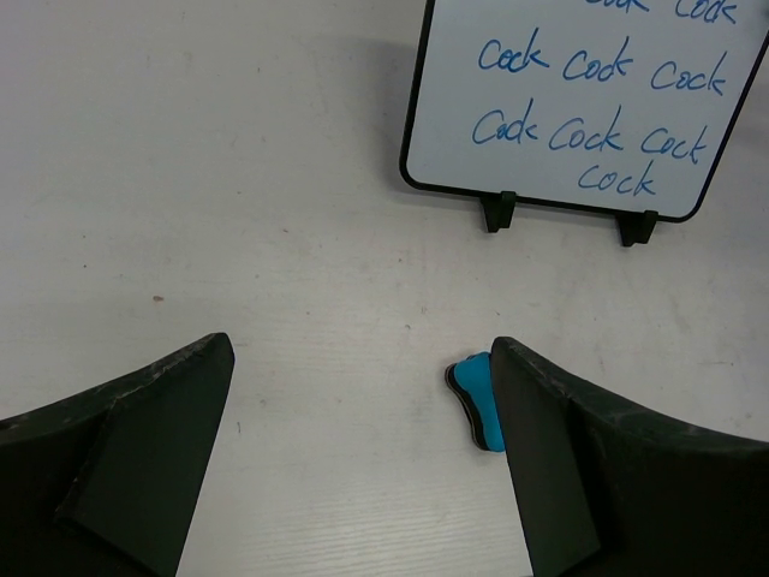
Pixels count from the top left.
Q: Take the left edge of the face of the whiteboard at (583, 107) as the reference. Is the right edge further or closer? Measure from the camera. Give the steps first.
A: Normal (right, down, forward): [0.21, 0.39, -0.90]
Result: further
